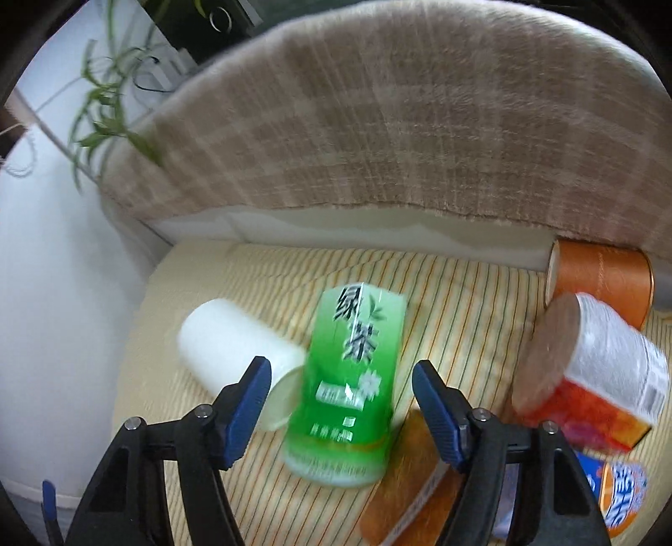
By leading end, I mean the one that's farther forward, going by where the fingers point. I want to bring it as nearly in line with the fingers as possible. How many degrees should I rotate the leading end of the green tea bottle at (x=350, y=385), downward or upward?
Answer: Turn it 50° down.
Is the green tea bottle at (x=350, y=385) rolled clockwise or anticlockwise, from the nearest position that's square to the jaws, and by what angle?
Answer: 16° clockwise.
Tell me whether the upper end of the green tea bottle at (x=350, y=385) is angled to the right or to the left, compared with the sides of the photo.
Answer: Right.
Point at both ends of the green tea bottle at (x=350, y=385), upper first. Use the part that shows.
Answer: (x=370, y=285) and (x=327, y=484)
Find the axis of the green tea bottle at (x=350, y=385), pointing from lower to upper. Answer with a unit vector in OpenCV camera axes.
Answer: x=0.22, y=-0.85, z=0.47
